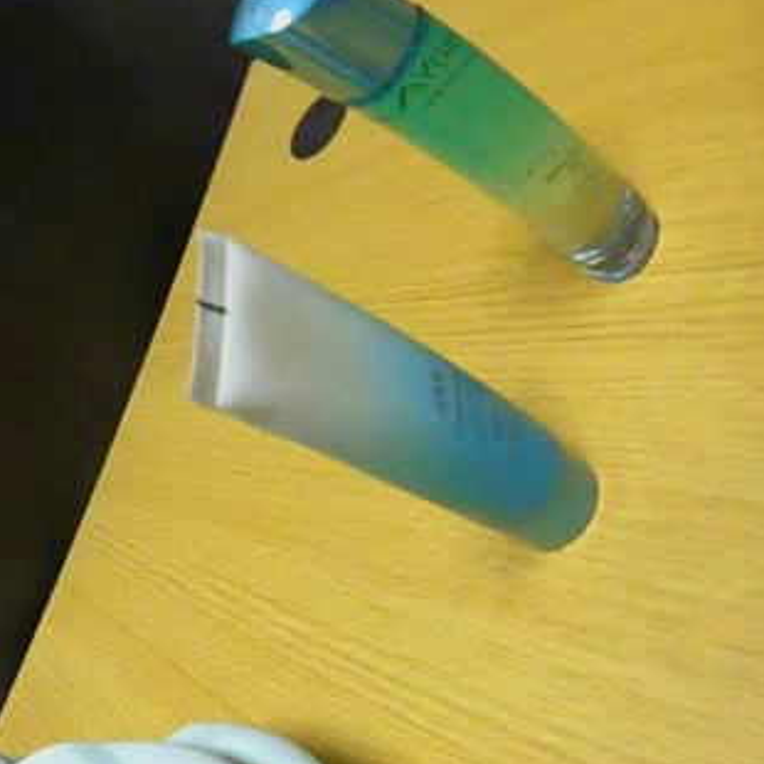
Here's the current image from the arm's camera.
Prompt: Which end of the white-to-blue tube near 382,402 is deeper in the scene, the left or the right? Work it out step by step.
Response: Ends: right 587,525; left 165,296
Axis, left to right (right, down, forward): (0.67, 0.40, 0.63)
Result: right

